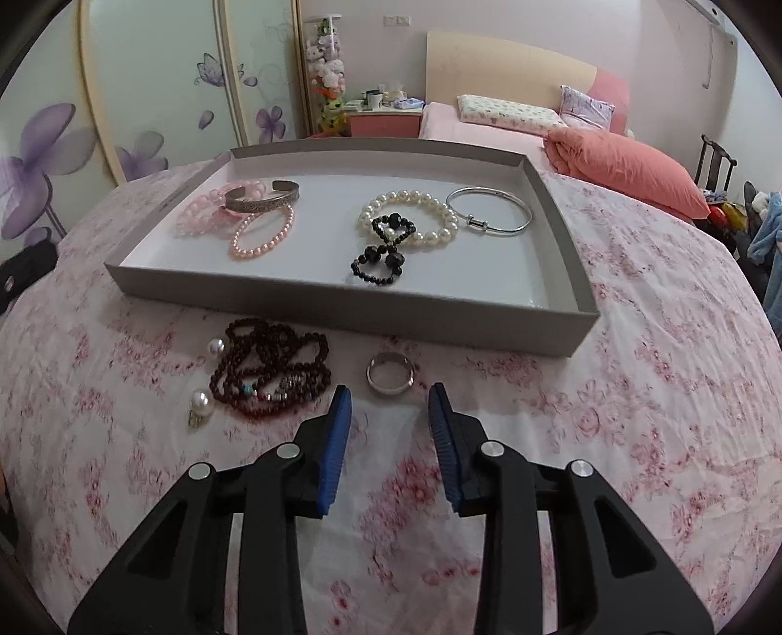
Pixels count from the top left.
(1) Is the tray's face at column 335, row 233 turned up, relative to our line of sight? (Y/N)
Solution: Y
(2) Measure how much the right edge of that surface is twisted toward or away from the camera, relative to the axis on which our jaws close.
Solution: Toward by 1°.
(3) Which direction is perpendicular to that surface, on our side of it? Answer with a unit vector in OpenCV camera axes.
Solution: [-0.02, -0.62, -0.79]
